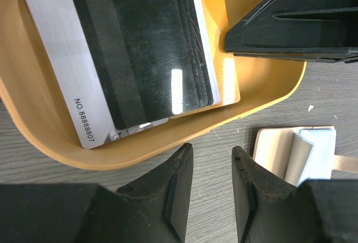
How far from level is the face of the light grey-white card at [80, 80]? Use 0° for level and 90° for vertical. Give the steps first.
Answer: Normal (right, down, forward): x=0.26, y=0.14, z=-0.96
Up: x=0.43, y=0.12, z=-0.90
Result: 10 degrees
